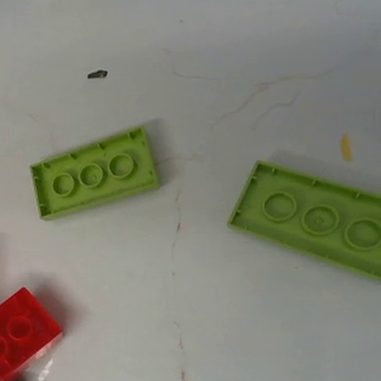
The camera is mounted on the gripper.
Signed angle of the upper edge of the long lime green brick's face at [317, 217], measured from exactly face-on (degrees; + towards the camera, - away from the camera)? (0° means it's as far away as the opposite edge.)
-9
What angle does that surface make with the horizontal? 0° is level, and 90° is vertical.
4°
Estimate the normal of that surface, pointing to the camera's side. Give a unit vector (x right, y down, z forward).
x=-0.19, y=-0.21, z=-0.96
